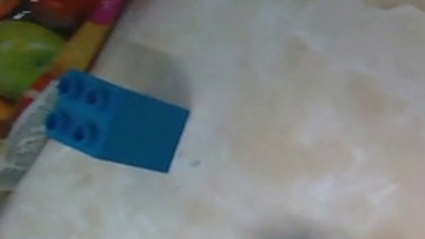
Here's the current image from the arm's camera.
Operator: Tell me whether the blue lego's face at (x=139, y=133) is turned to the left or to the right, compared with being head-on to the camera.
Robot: To the right.
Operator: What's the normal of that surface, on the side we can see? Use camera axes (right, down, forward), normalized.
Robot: [0.70, 0.23, -0.68]
